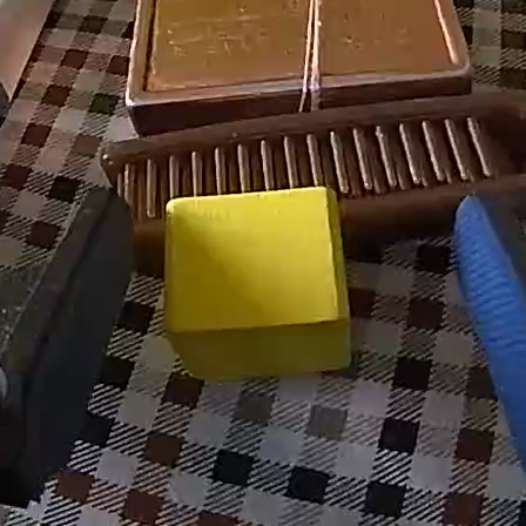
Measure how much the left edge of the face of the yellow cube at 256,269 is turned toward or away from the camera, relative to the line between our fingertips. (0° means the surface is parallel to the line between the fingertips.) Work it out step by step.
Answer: Normal (right, down, forward): [-0.11, -0.38, -0.92]
Line between the fingertips: [1.00, 0.01, -0.03]
Result: Away by 5 degrees.
